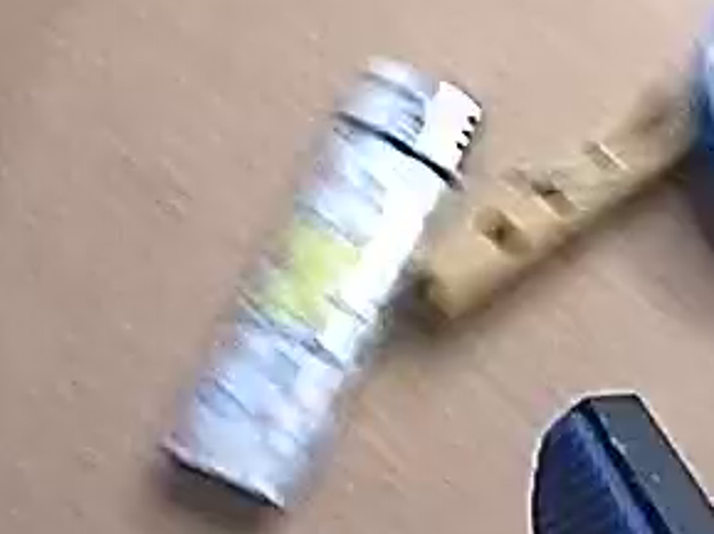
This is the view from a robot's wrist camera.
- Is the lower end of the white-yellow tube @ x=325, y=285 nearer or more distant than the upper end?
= nearer
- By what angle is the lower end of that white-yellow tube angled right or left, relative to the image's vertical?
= 27° left
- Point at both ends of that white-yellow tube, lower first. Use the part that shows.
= x=215, y=495 and x=430, y=72
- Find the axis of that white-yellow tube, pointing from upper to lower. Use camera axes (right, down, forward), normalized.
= (-0.42, 0.85, -0.31)
